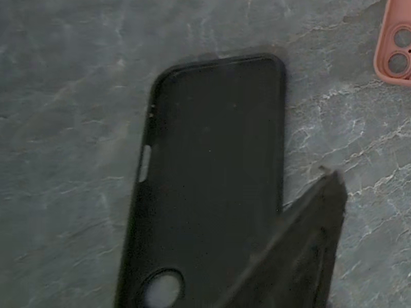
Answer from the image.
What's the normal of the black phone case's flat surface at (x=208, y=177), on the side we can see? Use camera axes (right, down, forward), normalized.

(-0.51, -0.04, -0.86)

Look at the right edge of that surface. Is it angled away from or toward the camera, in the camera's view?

Toward.

